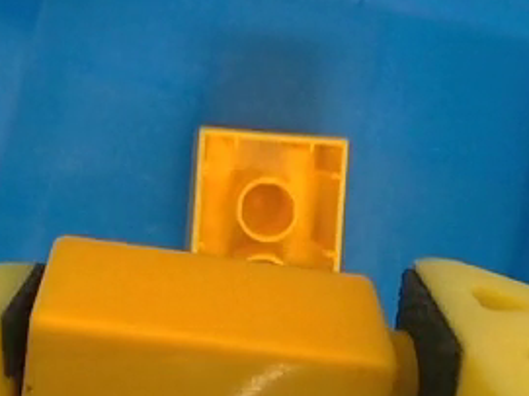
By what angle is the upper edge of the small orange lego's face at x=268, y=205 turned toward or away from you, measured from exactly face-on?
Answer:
Toward by 5 deg.
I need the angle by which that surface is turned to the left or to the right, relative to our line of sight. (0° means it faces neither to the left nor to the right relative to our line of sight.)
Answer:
Right by 6 deg.
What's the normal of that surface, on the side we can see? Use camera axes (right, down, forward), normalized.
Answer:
(0.09, 0.07, -0.99)
